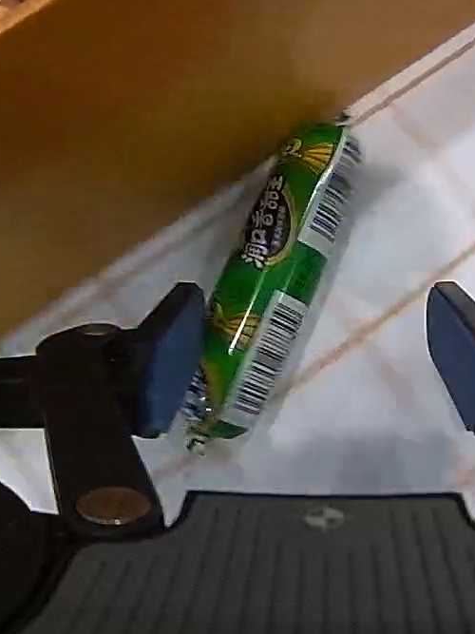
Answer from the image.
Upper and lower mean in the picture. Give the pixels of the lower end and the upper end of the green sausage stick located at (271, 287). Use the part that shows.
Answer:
(204, 454) and (337, 118)
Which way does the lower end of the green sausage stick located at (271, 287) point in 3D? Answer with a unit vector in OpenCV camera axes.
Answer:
x=-0.37, y=0.92, z=-0.08
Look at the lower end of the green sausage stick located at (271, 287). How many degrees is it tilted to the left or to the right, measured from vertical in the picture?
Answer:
22 degrees to the left
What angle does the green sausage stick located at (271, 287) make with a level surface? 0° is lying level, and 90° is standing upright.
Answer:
1 degree
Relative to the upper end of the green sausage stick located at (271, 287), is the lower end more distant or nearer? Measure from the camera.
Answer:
Nearer
